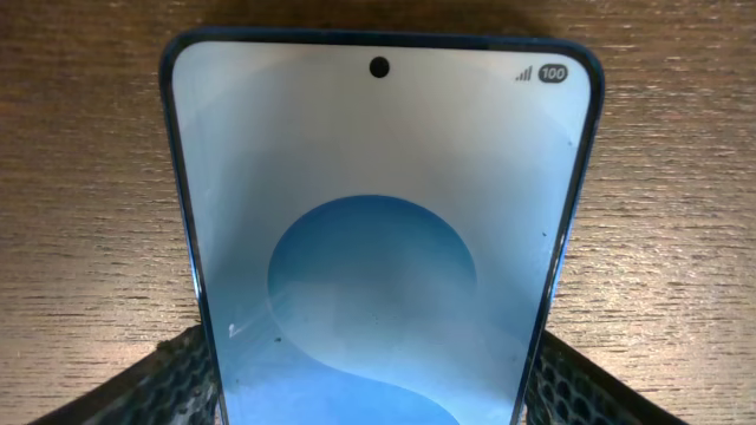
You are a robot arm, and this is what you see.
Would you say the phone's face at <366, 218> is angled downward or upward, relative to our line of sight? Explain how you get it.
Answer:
Normal (right, down, forward): (0.01, 0.38, -0.92)
Result: Down
